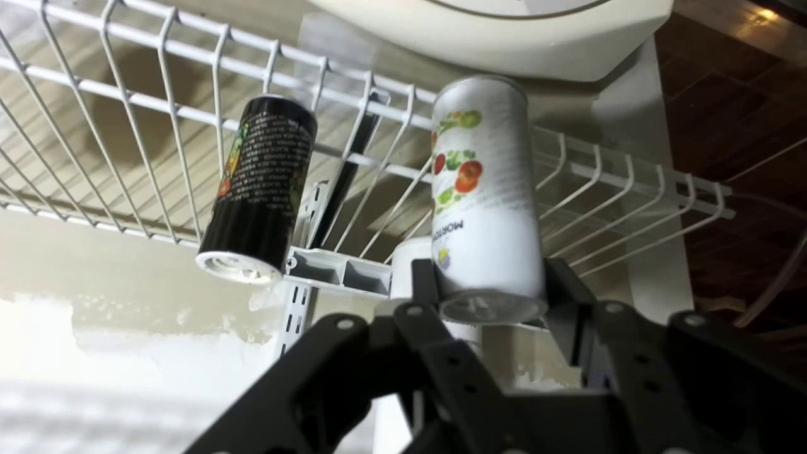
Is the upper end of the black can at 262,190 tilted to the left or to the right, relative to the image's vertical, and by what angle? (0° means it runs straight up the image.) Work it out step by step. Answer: Ends: upper 291,99; lower 232,281
Result: right by 18 degrees
